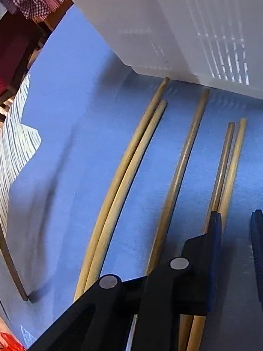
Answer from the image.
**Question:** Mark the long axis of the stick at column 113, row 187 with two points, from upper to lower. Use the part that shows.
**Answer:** column 168, row 78 and column 77, row 301

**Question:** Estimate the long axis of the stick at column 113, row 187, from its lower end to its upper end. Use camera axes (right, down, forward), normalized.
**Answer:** (0.42, -0.91, -0.04)

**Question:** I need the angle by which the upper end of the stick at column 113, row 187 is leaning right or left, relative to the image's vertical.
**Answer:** right by 22°

